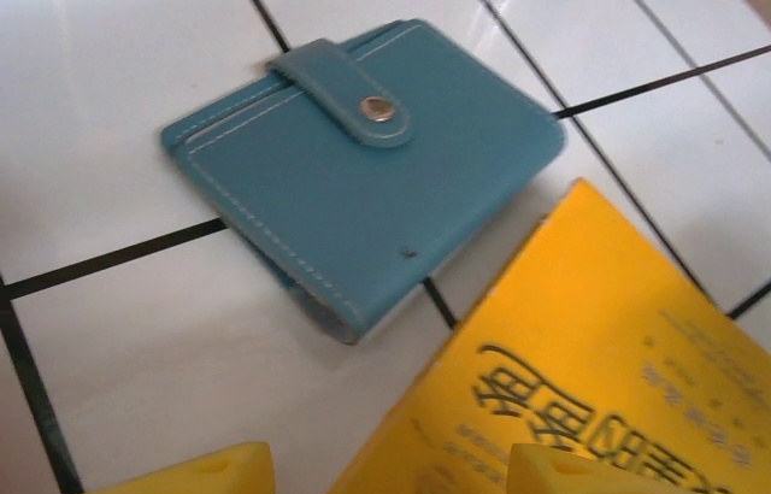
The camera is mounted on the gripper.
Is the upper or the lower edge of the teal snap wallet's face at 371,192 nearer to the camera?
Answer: lower
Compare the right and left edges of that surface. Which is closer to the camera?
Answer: left
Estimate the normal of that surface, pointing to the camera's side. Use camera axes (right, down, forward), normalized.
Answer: x=0.24, y=-0.50, z=-0.83
